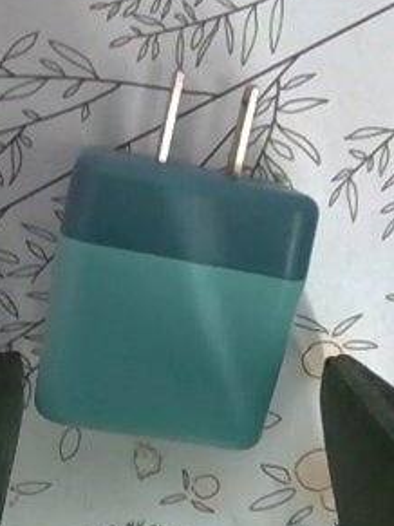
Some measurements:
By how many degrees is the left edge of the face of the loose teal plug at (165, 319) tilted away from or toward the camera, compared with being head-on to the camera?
4 degrees toward
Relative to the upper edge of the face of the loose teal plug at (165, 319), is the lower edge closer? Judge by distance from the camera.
no
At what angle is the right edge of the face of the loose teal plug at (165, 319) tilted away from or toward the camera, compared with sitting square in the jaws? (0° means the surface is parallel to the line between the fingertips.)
5 degrees away
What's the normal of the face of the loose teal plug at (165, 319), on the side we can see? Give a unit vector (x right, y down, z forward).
[0.10, 0.23, -0.97]
